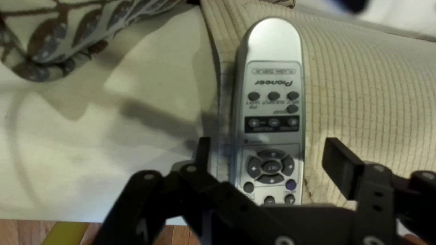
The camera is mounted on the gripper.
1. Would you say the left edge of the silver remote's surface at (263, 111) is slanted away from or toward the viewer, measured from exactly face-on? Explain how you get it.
Normal (right, down, forward): [0.13, 0.17, -0.98]
Result: Toward.
